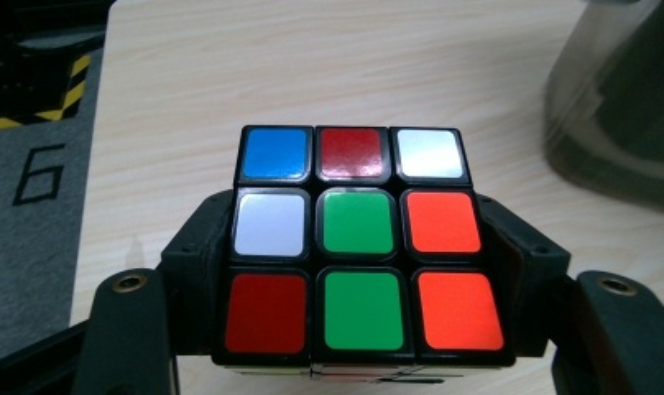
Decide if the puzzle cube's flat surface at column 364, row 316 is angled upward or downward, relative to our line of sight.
up
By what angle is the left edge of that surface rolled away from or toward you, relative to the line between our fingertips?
0 degrees
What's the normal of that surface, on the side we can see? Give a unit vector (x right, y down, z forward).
(0.03, -0.54, -0.84)
